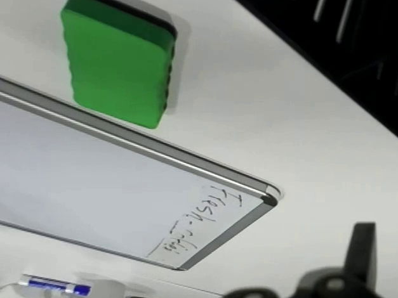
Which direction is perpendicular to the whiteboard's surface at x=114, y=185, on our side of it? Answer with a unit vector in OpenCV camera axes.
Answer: (-0.31, 0.83, -0.46)
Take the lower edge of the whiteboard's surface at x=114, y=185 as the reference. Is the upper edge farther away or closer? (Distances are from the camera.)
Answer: Closer
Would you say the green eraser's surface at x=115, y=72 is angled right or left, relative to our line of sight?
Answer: Left
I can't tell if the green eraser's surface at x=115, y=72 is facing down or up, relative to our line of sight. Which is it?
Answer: Down
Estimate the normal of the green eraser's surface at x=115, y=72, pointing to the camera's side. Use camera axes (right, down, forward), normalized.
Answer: (-0.28, 0.83, -0.48)
